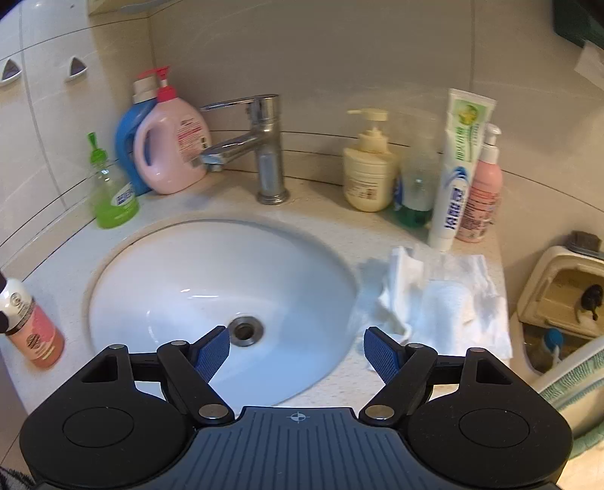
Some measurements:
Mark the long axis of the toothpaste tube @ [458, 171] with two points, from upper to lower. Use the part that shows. [470, 92] and [437, 249]
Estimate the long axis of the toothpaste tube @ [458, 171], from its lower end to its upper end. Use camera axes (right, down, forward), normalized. x=0.01, y=-0.84, z=-0.55
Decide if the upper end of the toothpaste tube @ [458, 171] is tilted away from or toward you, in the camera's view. toward
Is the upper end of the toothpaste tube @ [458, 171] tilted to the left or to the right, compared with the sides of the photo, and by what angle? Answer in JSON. {"direction": "right", "degrees": 12}
